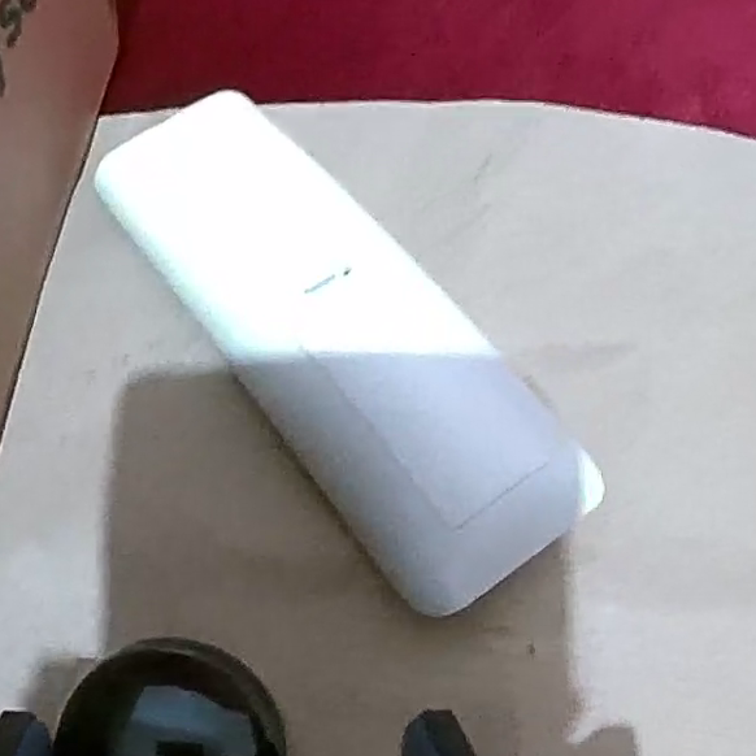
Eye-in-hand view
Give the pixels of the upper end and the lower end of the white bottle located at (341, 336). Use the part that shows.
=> (147, 117) and (521, 569)
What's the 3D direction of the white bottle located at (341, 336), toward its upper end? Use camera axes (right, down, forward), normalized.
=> x=-0.59, y=-0.73, z=0.36
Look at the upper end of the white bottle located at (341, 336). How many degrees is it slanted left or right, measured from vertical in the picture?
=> 40° left
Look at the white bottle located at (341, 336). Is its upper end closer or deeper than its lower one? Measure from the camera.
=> deeper
